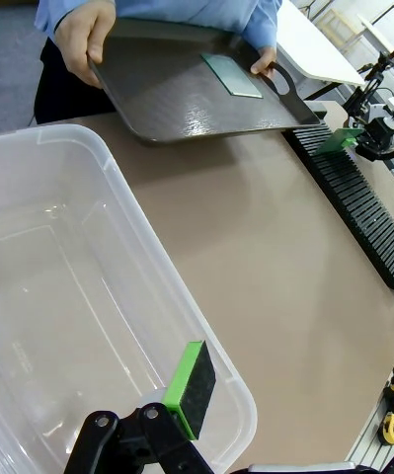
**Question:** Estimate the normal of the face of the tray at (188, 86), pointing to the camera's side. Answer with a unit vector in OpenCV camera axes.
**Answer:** [0.47, -0.50, -0.73]

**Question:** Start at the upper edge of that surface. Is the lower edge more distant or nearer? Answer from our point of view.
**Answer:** Nearer

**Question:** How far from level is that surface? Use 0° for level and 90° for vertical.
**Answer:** 2 degrees

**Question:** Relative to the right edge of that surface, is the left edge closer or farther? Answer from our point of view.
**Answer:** Closer

